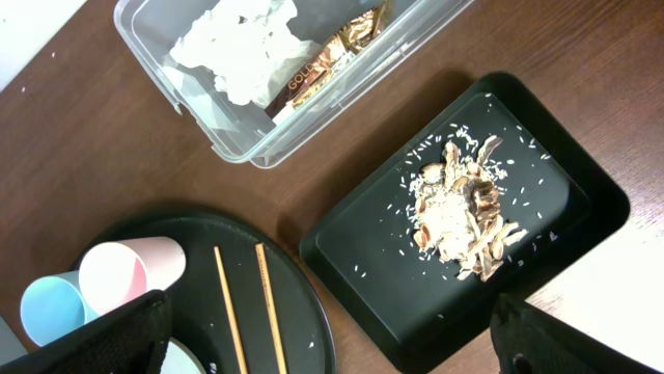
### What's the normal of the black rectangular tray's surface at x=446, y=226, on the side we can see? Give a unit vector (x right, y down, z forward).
[-0.14, 0.04, -0.99]

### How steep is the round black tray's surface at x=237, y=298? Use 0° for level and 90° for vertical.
2 degrees

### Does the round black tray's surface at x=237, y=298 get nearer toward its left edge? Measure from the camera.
nope

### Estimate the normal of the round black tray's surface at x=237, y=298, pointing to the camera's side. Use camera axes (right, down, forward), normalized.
[-0.15, 0.06, -0.99]

